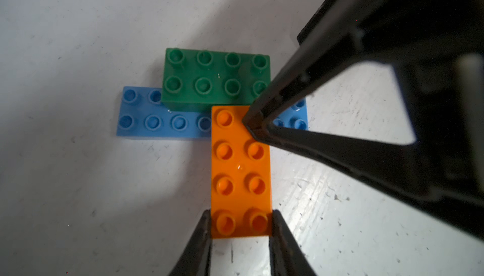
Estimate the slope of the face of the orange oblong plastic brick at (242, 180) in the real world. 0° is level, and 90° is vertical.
2°
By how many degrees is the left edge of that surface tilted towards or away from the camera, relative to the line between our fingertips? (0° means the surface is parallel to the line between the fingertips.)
towards the camera by 6°
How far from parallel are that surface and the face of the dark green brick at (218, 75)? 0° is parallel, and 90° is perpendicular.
3°
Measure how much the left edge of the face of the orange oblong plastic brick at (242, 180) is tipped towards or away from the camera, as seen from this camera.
towards the camera by 7°
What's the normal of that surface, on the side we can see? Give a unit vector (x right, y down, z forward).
[0.11, -0.15, -0.98]
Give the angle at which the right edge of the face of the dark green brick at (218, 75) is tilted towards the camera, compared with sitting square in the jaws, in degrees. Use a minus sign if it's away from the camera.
-6
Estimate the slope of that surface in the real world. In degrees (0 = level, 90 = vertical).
2°
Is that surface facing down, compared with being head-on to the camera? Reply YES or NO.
NO
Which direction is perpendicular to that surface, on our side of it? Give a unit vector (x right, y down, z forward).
[0.10, -0.09, -0.99]
